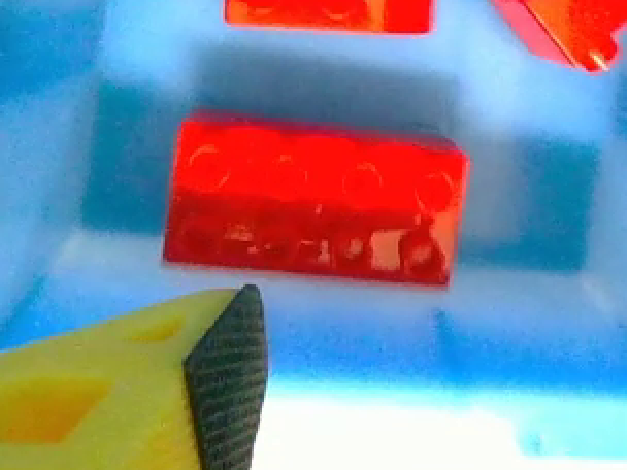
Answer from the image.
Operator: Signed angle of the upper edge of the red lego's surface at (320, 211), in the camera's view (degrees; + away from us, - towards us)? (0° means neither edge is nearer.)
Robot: -6
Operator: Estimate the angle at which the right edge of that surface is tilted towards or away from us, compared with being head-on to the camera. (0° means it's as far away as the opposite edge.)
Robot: away from us by 2°
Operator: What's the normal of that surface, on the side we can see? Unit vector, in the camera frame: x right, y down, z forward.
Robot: x=0.03, y=0.13, z=-0.99
